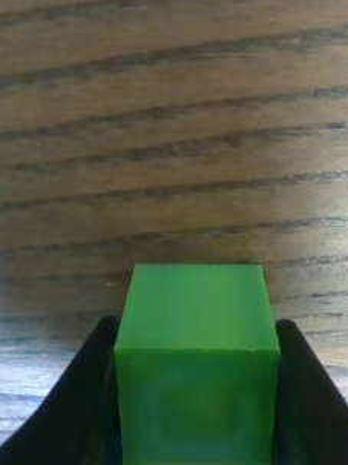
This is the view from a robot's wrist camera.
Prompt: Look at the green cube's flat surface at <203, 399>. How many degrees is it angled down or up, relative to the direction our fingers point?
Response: Up by 11°

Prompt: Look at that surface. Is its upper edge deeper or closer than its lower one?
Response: Closer

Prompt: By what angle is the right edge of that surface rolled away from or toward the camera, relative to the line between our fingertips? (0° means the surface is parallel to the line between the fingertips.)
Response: Away from the camera by 1°

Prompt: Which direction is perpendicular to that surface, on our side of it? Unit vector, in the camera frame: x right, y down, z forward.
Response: (-0.03, 0.37, -0.93)

